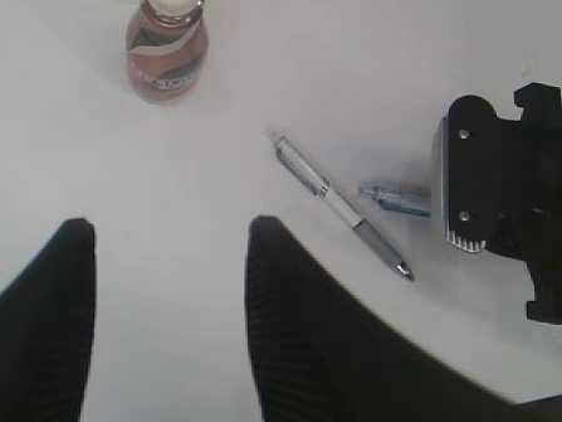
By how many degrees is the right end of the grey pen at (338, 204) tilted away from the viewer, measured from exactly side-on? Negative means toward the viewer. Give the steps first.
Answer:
Ends: right (414, 279); left (268, 137)
Axis, left to right (right, down, forward): x=0.70, y=0.71, z=0.07
Result: 7
